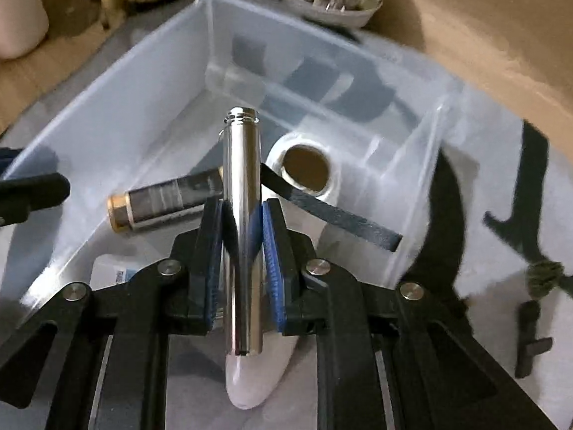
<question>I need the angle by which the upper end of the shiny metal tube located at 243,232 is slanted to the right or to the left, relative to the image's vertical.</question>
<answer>0 deg</answer>
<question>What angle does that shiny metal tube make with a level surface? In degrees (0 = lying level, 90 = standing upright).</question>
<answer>10 deg</answer>
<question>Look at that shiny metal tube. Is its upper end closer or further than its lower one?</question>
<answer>Further</answer>
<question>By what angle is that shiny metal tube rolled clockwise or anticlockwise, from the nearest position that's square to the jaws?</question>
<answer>0 deg</answer>
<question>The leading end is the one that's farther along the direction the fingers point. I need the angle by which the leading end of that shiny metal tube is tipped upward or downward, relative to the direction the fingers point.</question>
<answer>Up by 50 deg</answer>
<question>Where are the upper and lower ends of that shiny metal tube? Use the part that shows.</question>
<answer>242,107 and 244,355</answer>
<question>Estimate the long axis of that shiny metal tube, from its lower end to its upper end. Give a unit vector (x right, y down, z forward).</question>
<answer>(-0.05, -0.98, 0.17)</answer>
